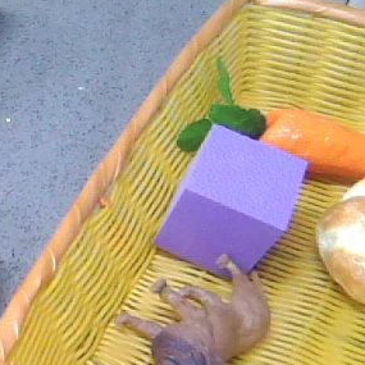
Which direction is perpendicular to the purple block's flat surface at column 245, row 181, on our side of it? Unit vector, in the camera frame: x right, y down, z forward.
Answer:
(0.34, -0.61, -0.72)
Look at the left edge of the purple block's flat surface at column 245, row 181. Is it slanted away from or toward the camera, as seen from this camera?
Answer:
toward the camera
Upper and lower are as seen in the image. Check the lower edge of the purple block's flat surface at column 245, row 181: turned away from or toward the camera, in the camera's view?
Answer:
toward the camera
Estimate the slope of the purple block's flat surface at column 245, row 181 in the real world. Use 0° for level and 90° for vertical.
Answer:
10°
